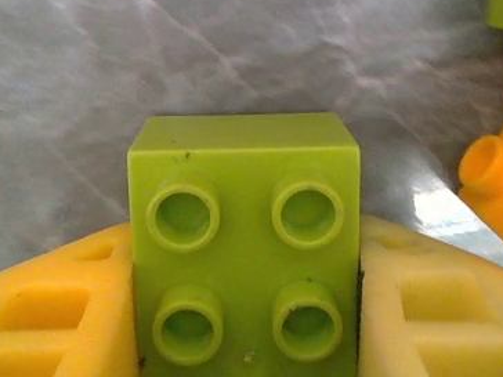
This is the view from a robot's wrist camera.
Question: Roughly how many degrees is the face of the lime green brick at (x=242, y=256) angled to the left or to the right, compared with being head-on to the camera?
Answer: 0°

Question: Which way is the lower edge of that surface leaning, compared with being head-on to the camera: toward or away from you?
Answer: away

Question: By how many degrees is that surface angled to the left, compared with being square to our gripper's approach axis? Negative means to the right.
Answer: -2

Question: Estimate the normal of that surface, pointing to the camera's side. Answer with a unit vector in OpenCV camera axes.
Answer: (0.02, 0.35, -0.94)

